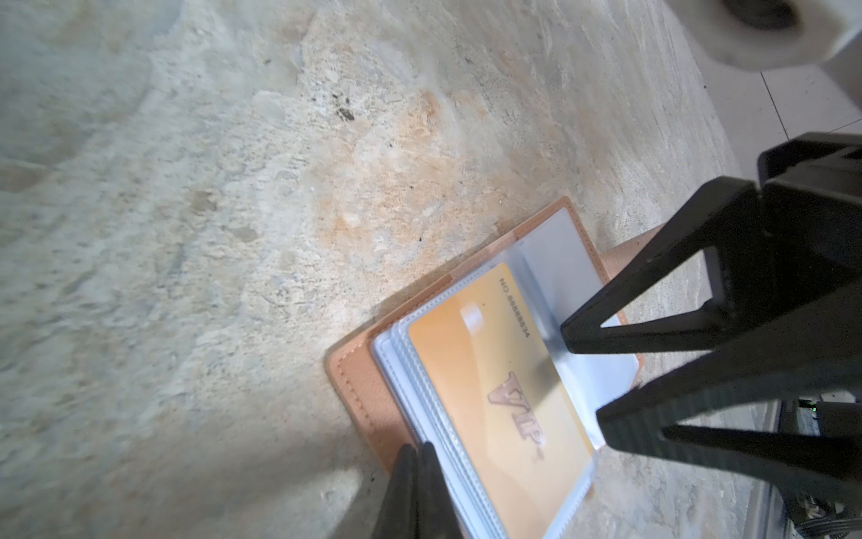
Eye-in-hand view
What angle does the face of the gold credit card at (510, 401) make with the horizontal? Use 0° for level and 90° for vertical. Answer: 1°
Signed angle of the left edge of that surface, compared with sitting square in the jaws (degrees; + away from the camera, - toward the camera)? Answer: -28
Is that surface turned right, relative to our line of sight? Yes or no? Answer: yes
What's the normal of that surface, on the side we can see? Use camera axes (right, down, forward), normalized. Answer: [0.52, -0.27, -0.81]
